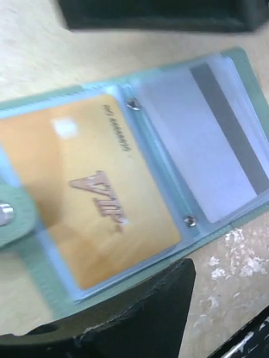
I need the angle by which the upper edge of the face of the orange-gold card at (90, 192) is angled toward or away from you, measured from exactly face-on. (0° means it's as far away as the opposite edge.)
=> 6° away
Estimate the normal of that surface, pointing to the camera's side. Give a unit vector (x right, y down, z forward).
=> (0.15, -0.14, -0.98)
